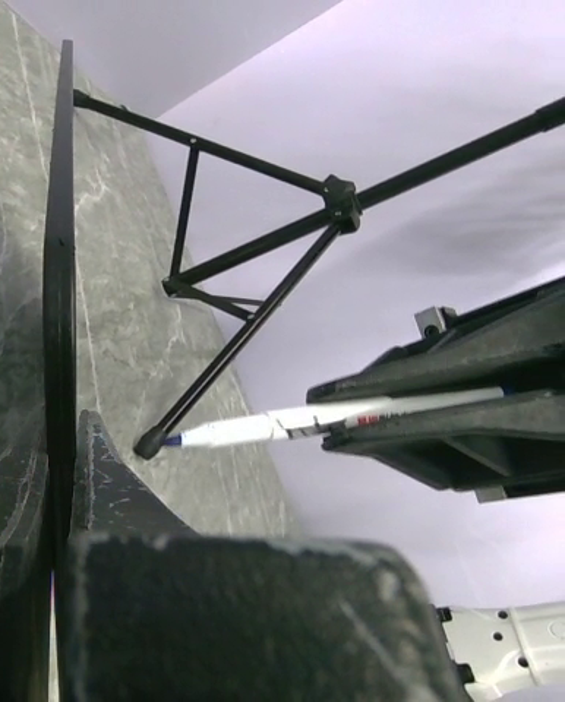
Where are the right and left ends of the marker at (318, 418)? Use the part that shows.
(503, 389) and (164, 443)
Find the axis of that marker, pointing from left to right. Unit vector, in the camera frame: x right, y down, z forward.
(0.86, -0.11, 0.50)
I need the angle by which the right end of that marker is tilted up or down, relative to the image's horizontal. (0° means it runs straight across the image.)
up by 9°
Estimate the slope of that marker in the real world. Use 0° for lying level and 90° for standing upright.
48°
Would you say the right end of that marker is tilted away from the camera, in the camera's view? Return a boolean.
true
